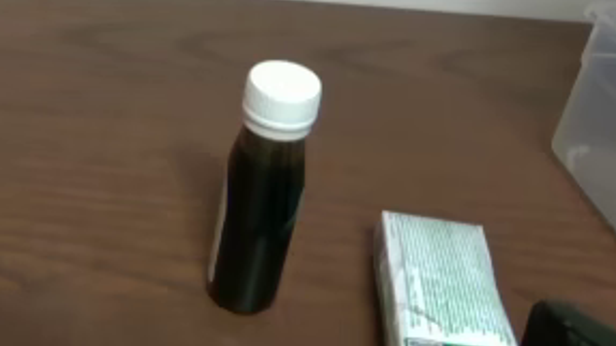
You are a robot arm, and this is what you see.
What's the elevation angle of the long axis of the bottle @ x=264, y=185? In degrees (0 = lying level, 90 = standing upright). 83 degrees
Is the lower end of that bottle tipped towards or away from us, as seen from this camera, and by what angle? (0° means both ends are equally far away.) 32 degrees away from us
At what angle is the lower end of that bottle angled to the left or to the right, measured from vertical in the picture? 12 degrees to the left
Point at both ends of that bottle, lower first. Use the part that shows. x=236, y=312 and x=290, y=62
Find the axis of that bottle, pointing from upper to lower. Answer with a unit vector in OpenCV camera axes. (-0.21, 0.85, 0.49)
